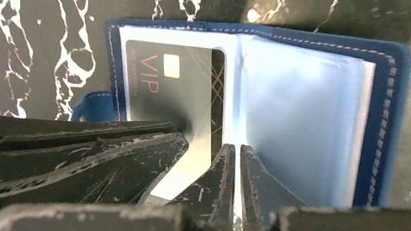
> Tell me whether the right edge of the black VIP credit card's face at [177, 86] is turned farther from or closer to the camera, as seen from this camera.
closer
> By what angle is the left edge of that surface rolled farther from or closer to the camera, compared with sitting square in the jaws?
20 degrees farther
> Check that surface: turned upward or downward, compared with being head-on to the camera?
down
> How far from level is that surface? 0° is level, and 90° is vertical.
1 degree
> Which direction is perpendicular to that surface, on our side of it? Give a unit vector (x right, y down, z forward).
(-0.43, 0.31, -0.85)
